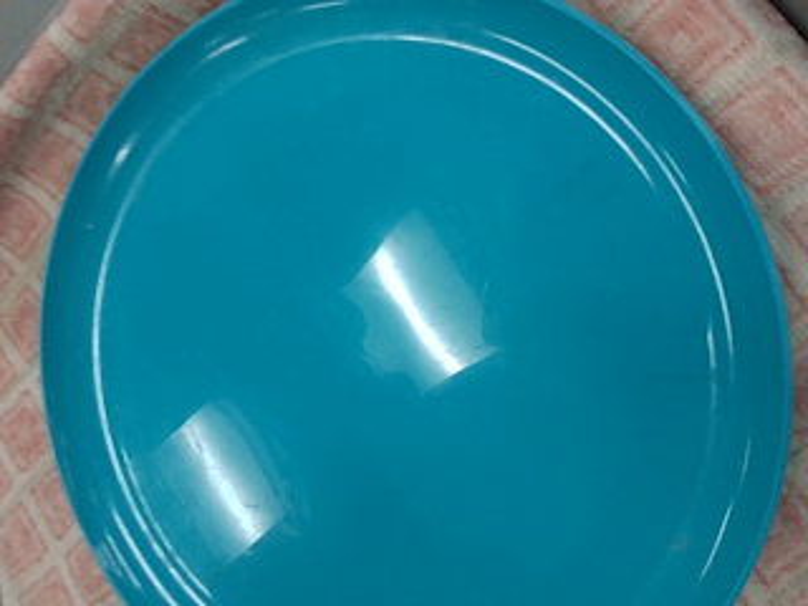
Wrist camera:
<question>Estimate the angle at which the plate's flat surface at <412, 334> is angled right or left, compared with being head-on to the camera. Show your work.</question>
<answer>Normal (right, down, forward): (-0.39, 0.06, -0.92)
Result: 22° left</answer>
